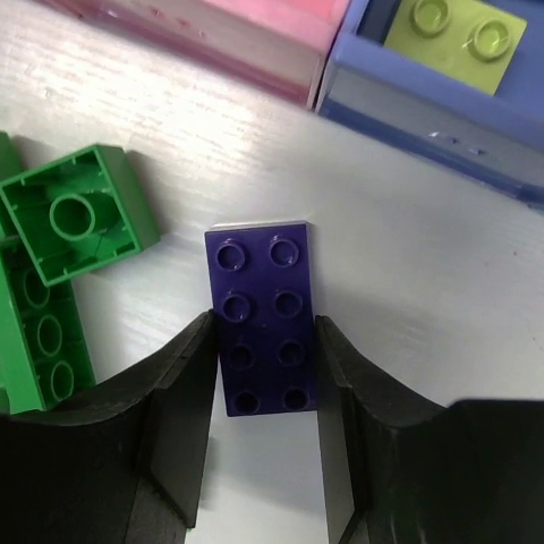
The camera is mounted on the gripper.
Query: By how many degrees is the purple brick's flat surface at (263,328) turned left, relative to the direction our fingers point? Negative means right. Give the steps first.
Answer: Normal (right, down, forward): [0.00, 0.18, -0.98]
Fingers: [0.02, -0.77, 0.64]
Result: -2
